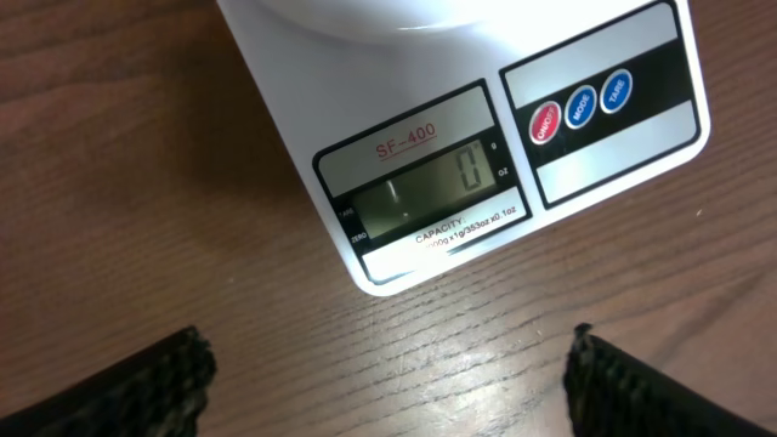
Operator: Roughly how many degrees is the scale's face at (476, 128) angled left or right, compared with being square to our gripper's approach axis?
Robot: 6 degrees right.
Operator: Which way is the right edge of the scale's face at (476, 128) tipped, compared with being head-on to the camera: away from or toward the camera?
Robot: Away.
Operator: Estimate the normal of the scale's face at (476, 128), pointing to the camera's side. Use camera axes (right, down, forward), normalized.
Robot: x=0.09, y=0.23, z=-0.97
